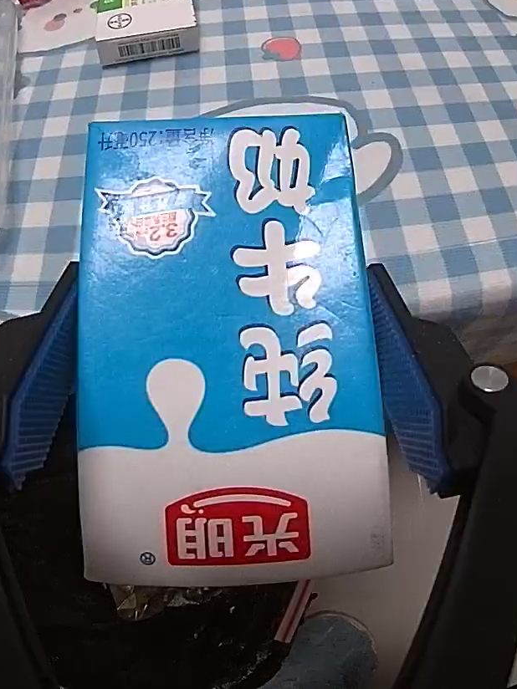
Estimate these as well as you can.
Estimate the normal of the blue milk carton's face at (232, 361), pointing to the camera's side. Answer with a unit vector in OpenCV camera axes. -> [0.06, -0.10, -0.99]
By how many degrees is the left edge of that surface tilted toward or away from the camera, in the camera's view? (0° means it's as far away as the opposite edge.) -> 1° toward
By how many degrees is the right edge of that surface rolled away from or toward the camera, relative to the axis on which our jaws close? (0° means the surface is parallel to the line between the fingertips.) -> 1° away
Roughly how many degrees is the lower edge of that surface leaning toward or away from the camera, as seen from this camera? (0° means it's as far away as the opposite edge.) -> 4° toward
